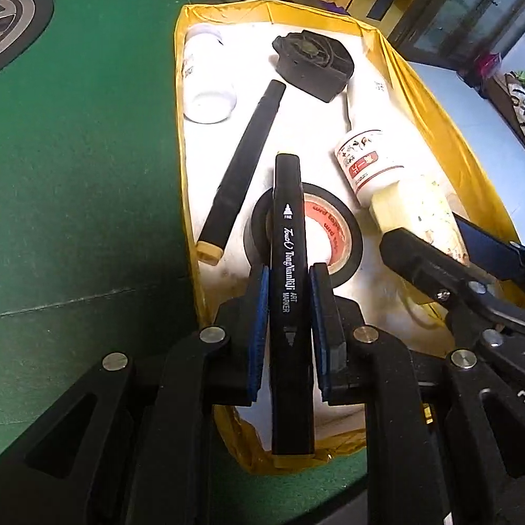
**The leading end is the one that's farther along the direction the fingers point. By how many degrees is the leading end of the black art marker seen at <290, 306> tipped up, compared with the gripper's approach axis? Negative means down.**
36

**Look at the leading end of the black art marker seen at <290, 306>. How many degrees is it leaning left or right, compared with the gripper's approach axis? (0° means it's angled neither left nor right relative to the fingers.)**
0°.

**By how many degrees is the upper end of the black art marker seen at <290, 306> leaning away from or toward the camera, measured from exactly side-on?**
Away by 23°.

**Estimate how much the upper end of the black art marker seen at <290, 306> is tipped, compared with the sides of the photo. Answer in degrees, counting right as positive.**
-1

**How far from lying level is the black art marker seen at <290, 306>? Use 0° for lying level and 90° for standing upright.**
3°.

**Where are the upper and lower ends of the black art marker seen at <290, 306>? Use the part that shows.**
<287, 153> and <292, 455>

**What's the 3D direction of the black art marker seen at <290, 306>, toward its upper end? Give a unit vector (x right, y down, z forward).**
x=0.03, y=-0.90, z=0.43

